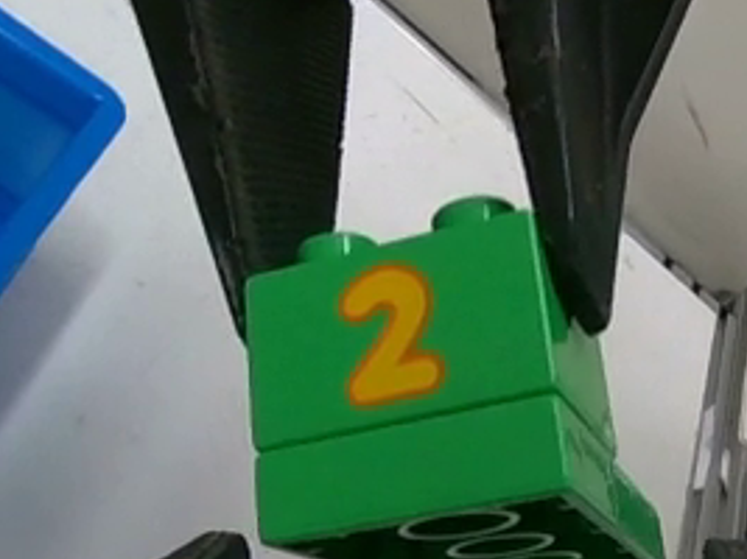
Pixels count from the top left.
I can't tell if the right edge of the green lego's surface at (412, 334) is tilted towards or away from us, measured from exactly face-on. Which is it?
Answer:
Towards.
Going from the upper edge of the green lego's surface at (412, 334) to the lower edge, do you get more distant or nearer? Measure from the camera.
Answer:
Nearer.
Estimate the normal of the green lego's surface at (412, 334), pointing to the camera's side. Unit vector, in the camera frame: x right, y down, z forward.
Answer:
(-0.37, -0.35, -0.86)
